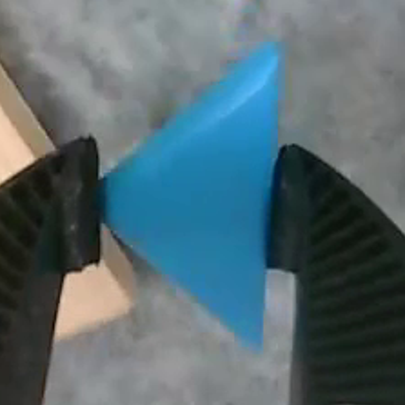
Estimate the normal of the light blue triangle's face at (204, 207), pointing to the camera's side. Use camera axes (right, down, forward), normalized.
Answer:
x=0.00, y=0.57, z=-0.82
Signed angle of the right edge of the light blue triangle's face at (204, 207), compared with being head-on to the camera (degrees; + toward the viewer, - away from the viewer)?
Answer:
0
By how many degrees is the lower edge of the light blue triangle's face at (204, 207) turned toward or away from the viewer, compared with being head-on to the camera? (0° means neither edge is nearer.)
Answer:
35 degrees away
